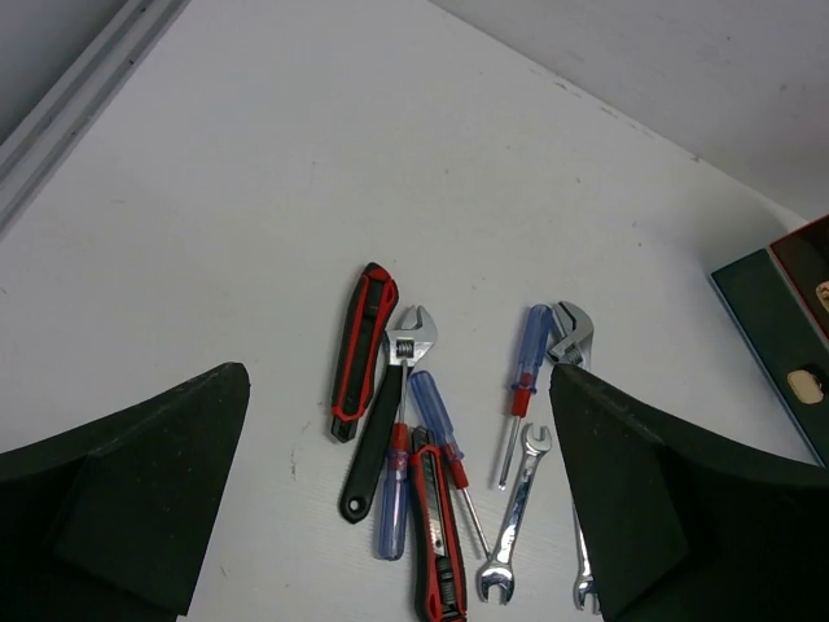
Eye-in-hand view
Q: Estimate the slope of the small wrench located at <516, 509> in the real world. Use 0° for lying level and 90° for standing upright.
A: 1 degree
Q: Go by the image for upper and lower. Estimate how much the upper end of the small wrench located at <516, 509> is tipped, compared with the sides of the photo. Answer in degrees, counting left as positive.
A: -16
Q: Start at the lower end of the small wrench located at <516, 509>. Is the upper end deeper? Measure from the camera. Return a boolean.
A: true
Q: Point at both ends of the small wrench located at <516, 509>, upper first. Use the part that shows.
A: <540, 424> and <490, 602>
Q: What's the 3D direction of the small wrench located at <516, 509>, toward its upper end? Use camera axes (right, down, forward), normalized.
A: x=0.37, y=-0.80, z=0.48
